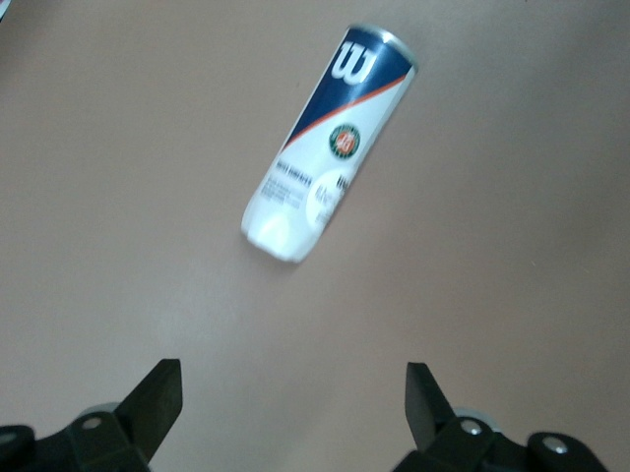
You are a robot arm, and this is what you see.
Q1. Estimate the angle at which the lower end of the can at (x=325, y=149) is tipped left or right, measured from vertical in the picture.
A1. Left by 28°.

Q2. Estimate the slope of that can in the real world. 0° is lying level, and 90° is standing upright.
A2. 2°.

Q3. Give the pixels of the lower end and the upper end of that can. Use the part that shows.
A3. (x=269, y=253) and (x=389, y=32)

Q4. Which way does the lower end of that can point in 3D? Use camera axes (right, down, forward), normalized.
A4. (-0.48, 0.87, 0.14)

